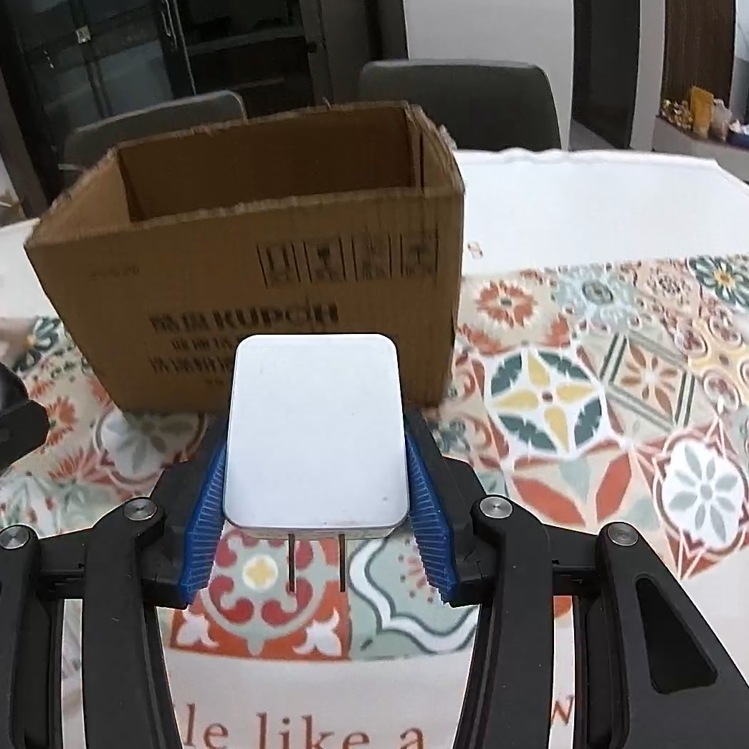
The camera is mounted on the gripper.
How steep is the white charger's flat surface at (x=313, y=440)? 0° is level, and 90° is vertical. 17°
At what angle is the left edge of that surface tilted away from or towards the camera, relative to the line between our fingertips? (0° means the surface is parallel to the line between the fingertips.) away by 2°
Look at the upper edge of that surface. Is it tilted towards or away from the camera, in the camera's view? away
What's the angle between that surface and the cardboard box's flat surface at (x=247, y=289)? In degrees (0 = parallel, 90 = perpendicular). 76°
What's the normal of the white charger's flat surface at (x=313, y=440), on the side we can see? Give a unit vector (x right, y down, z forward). [0.09, -0.43, -0.90]
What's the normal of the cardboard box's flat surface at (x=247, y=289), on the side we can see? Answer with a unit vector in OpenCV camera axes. [0.04, 0.77, -0.64]
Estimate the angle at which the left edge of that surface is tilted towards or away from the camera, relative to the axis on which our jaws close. away by 3°
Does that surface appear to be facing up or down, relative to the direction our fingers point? down
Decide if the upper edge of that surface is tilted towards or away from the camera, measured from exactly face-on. towards
